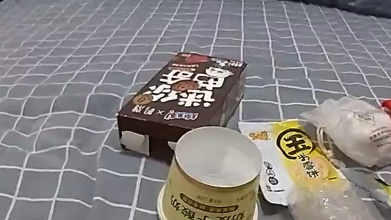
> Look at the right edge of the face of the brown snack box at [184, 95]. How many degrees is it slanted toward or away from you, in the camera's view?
5 degrees toward
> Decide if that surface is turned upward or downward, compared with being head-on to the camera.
Up
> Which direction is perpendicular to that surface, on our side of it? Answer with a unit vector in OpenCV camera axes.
(-0.03, -0.83, -0.56)
